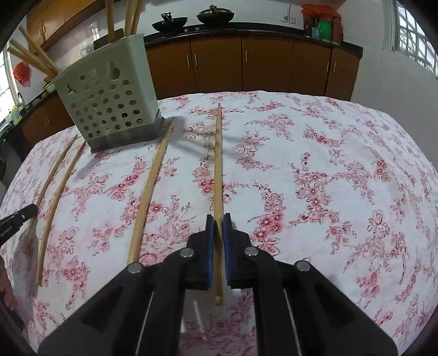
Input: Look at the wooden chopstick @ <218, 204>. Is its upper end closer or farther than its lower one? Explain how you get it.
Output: Ends: upper <218, 103>; lower <218, 305>
Axis, lower to upper (right, down, forward): (0.00, -0.76, 0.65)
Result: farther
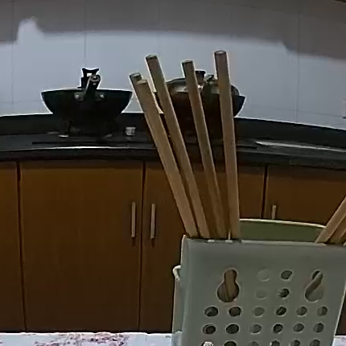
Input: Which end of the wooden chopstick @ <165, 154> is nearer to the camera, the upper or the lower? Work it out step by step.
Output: Ends: upper <136, 72>; lower <193, 237>
Axis, lower to upper (right, down, forward): (-0.28, -0.85, -0.44)
Result: the upper end
